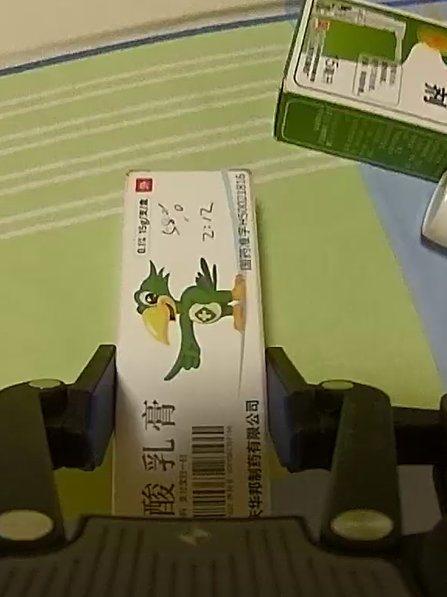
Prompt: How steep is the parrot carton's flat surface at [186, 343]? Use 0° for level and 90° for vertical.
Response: 2 degrees.

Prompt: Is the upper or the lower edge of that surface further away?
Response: Upper.

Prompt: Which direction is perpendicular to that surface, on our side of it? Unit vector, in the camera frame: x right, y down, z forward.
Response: [0.04, -0.29, -0.96]

